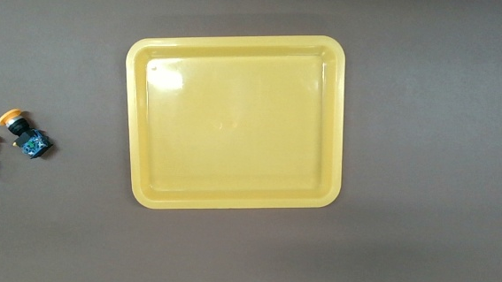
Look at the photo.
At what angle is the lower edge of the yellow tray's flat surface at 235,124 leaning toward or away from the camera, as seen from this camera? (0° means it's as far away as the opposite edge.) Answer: 0°
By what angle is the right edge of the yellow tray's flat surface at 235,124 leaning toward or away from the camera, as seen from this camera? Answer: 1° away
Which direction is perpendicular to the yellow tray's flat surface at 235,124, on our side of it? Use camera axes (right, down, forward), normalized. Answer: [0.07, 0.05, -1.00]
